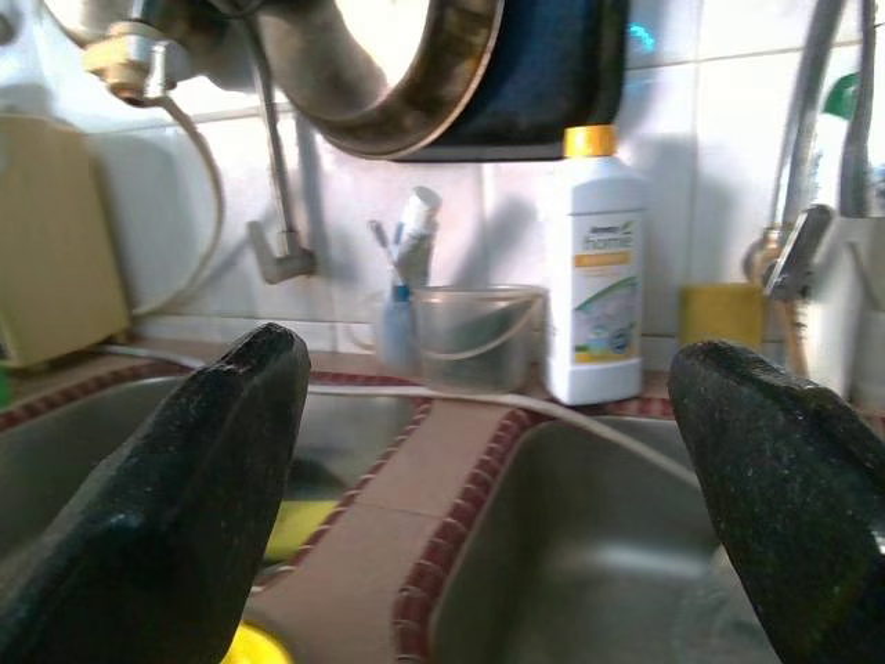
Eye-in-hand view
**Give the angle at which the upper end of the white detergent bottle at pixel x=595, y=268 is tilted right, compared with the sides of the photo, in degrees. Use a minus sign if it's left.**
0

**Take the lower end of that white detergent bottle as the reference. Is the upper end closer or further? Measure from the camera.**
Closer.

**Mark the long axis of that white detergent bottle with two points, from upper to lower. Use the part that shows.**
x=594, y=125 and x=595, y=405

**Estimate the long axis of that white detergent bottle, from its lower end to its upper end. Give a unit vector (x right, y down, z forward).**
(-0.07, -0.96, -0.27)

